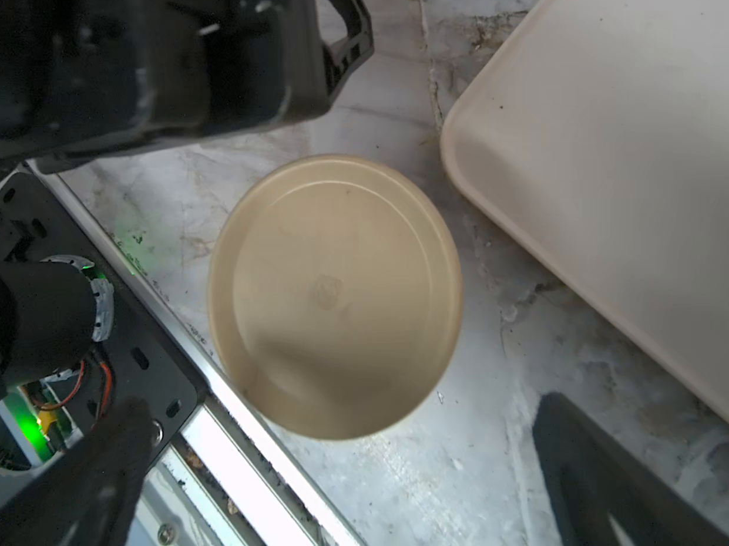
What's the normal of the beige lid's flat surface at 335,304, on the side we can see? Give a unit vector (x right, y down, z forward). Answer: [-0.14, 0.04, -0.99]
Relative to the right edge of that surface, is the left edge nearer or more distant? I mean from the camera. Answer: More distant.
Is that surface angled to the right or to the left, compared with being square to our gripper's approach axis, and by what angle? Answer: To the left by 13°.
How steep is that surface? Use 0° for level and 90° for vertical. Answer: 1°.
